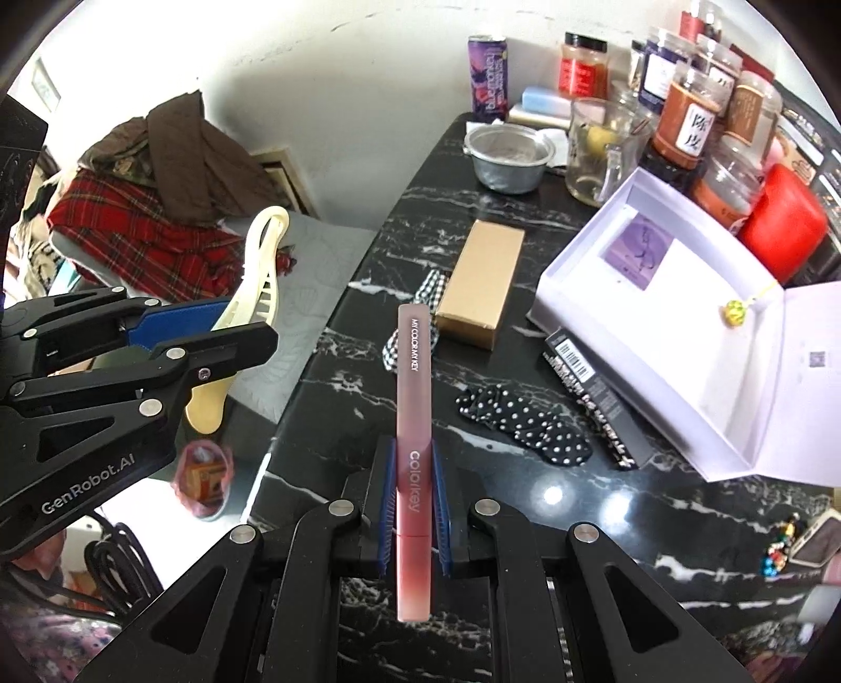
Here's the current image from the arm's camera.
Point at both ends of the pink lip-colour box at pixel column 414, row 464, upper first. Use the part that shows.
column 415, row 303 and column 413, row 621
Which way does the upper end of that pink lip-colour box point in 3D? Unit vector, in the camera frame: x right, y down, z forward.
[0.00, -0.95, 0.30]
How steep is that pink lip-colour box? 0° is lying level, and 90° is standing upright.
8 deg
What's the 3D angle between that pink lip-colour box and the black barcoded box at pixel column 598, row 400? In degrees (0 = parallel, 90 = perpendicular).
34 deg
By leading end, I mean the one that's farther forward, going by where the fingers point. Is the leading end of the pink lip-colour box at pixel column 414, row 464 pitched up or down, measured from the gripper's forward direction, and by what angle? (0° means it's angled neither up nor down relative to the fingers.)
61 deg up
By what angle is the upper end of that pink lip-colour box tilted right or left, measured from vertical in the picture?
0 deg
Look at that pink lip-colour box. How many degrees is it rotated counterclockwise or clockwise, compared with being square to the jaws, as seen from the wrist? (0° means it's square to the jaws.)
0 deg
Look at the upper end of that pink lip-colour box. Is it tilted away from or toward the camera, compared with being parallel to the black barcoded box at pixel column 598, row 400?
toward
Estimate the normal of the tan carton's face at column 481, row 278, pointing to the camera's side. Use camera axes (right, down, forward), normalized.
[-0.16, -0.43, -0.89]
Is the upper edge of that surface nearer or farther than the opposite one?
farther
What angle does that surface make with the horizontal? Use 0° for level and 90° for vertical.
1 deg
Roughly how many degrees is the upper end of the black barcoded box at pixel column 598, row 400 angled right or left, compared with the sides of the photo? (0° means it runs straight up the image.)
37 deg left
